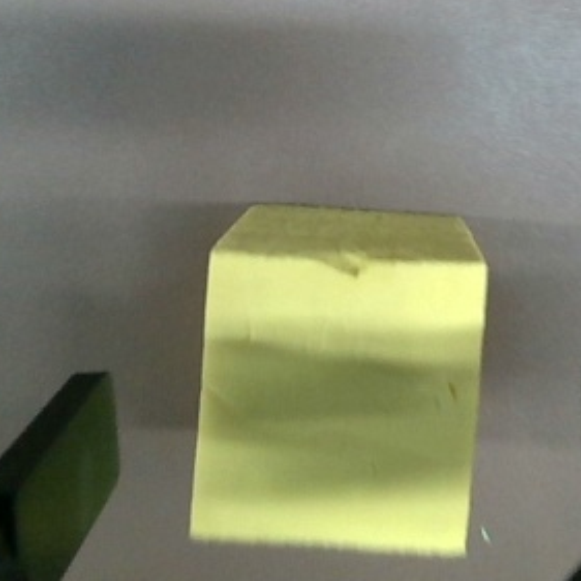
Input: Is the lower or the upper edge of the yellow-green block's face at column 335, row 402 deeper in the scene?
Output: lower
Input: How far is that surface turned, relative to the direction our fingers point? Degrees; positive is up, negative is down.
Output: 8
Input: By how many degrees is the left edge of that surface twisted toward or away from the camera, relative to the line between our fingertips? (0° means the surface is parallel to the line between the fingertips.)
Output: 1° toward
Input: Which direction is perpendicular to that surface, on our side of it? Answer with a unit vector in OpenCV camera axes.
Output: x=-0.12, y=0.22, z=-0.97
